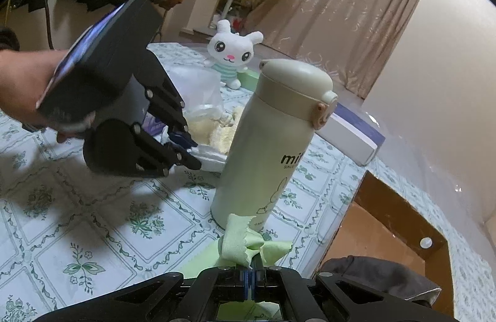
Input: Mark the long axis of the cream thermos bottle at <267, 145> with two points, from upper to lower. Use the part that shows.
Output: <308, 63> and <226, 229>
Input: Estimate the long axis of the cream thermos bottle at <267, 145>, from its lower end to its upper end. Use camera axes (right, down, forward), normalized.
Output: x=0.36, y=-0.80, z=-0.48
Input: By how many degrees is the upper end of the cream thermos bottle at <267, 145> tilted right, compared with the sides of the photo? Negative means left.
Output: 26
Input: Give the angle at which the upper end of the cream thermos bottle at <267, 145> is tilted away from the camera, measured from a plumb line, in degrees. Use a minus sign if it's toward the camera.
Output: 4
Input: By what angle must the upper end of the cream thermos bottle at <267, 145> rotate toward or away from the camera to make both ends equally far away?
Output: Turn it away from the camera by 28 degrees
